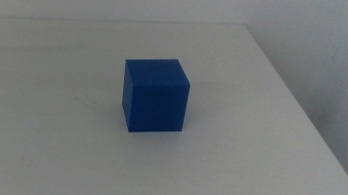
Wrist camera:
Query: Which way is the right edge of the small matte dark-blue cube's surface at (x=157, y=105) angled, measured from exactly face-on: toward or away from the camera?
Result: Away.
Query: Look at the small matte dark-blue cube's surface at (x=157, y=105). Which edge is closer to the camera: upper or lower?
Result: Upper.
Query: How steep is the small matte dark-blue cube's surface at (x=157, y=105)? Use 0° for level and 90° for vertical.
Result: 89 degrees.
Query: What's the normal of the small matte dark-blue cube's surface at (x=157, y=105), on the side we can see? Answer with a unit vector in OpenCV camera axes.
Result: (0.18, 0.53, -0.83)
